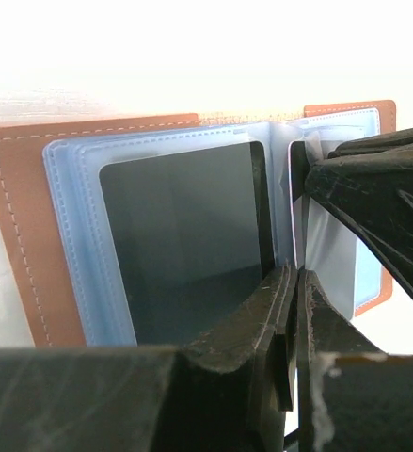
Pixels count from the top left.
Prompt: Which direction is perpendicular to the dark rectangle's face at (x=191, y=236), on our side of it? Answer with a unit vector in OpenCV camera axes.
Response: (0.42, 0.19, -0.89)

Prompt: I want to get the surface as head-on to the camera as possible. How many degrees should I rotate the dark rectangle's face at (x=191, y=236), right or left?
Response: turn it 24 deg left

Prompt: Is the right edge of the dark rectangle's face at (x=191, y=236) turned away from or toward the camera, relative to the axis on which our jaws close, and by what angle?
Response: 40 deg away

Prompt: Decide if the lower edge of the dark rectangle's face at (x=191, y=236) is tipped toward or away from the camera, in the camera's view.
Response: away

